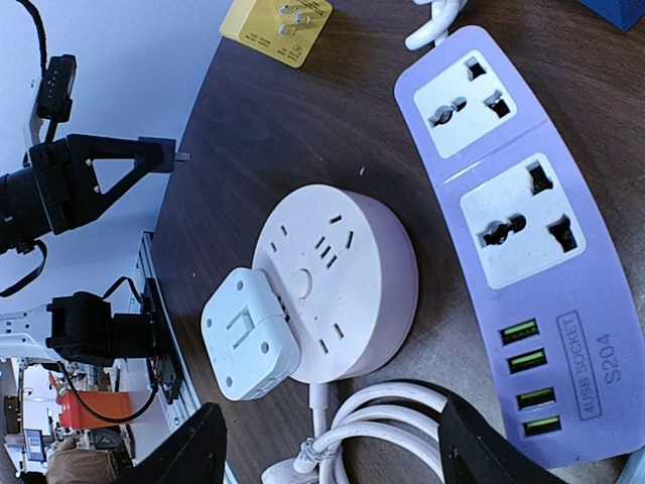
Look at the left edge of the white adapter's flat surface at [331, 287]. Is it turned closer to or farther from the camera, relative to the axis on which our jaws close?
farther
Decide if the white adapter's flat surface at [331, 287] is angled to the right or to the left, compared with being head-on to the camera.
left
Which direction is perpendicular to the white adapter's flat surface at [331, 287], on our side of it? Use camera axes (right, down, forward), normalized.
[-0.73, -0.11, -0.67]
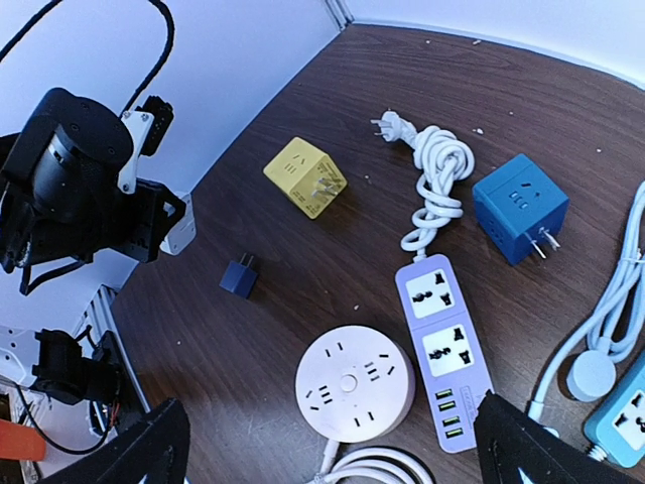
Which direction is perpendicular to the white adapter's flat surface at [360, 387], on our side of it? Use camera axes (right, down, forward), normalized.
[-0.43, -0.42, -0.79]
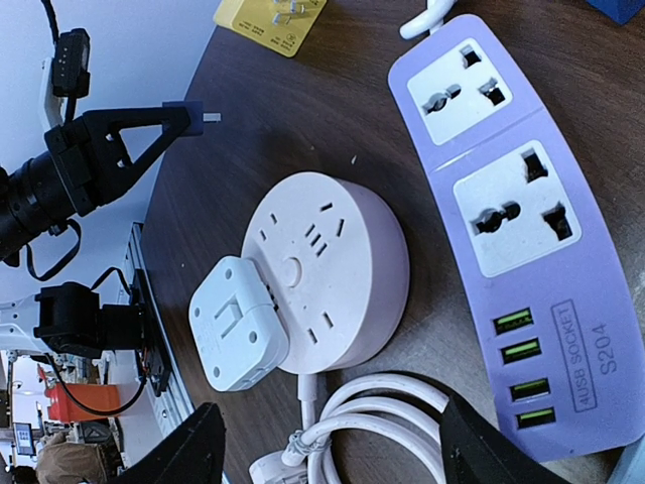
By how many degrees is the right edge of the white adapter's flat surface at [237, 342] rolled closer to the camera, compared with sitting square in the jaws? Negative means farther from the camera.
35
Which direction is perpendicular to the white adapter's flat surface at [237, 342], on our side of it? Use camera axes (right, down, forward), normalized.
[-0.60, -0.24, -0.76]
